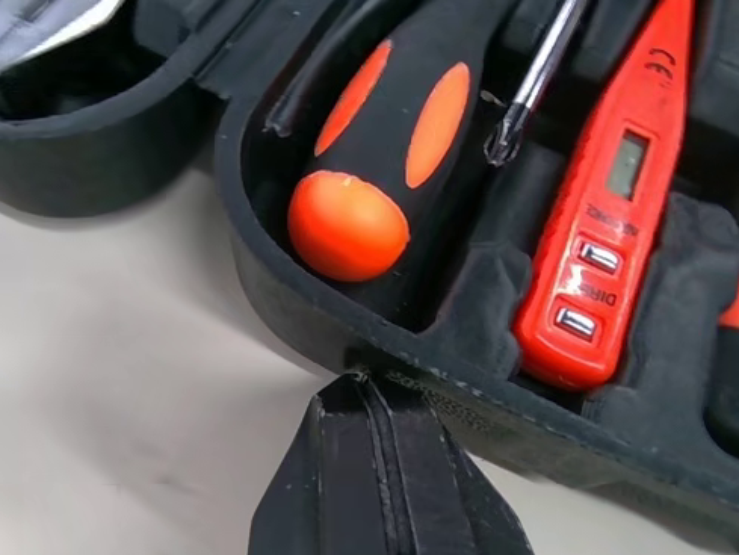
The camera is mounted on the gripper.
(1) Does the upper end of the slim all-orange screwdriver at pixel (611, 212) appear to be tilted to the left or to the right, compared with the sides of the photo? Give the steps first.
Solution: Ends: upper (676, 0); lower (558, 386)
Result: Right
